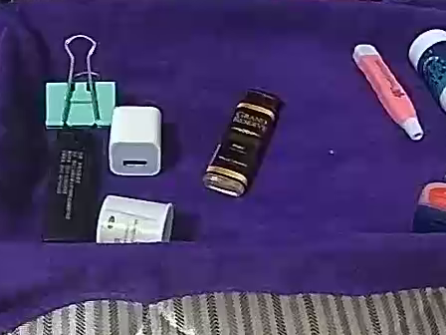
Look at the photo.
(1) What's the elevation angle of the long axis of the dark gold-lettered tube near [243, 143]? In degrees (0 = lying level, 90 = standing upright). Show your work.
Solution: Ends: upper [268, 92]; lower [219, 195]
Axis, lower to upper (right, down, forward): (0.33, -0.69, 0.64)
Up: (0.09, -0.68, -0.73)
Result: 2°
